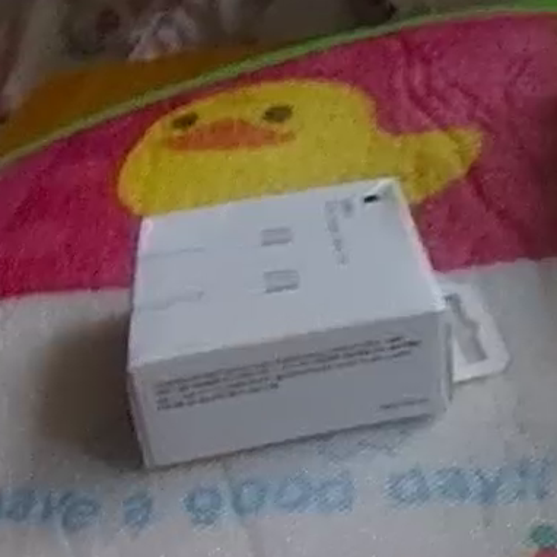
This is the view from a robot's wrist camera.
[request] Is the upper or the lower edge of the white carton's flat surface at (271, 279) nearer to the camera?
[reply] The lower edge.
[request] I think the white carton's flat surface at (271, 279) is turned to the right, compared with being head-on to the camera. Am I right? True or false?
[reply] False.
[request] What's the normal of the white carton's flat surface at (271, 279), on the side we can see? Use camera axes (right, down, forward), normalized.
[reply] [-0.13, -0.87, -0.47]
